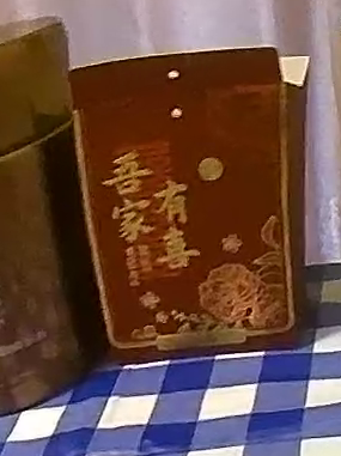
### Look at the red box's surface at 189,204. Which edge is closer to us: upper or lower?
Upper

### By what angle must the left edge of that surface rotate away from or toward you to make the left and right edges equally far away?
Turn it toward me by 12°

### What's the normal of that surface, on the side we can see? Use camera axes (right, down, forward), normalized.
[-0.20, 0.38, -0.90]

